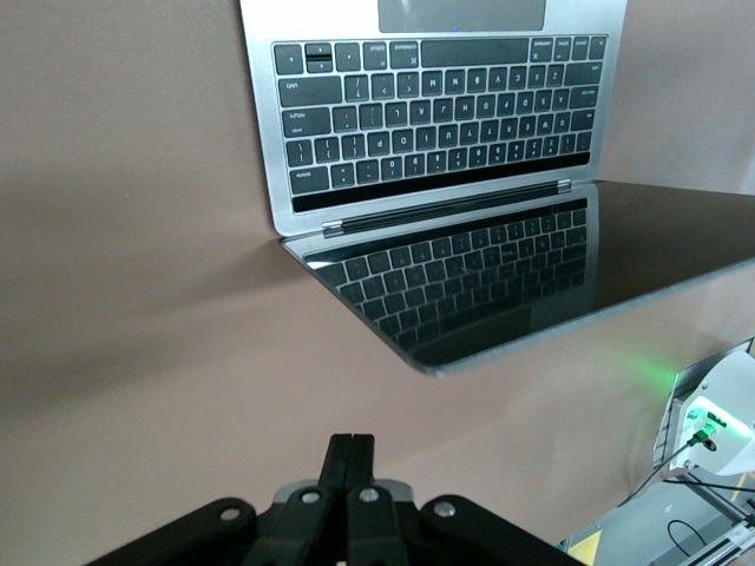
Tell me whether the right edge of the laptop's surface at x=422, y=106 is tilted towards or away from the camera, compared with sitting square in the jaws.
Away
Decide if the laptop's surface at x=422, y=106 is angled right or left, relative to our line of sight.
Right
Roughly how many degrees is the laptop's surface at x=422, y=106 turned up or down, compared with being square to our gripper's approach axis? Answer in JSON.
{"direction": "down", "degrees": 20}
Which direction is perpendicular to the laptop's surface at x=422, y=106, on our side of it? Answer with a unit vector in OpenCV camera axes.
x=0.42, y=0.37, z=-0.83
